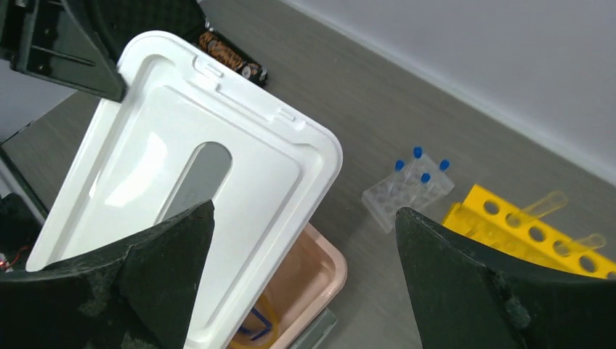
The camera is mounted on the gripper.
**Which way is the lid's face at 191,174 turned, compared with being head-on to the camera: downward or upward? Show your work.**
Normal (right, down, forward): x=0.05, y=0.24, z=-0.97
Result: Down

